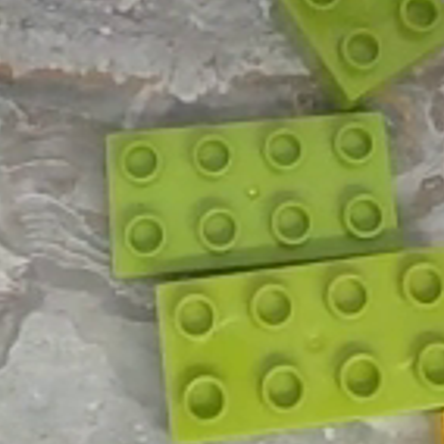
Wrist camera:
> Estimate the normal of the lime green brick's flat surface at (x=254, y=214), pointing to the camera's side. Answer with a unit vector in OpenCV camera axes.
(0.04, -0.10, -0.99)
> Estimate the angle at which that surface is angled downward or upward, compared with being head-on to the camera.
Upward by 6 degrees.
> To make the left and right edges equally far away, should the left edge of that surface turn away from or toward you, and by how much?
Turn it away from me by 4 degrees.
